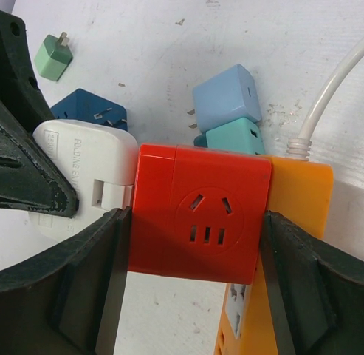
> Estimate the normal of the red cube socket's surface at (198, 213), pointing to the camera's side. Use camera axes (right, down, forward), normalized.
x=-0.03, y=0.04, z=-1.00
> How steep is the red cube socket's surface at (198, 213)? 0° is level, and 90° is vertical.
40 deg
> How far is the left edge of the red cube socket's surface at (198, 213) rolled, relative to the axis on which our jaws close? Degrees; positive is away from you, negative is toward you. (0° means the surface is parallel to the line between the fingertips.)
-1
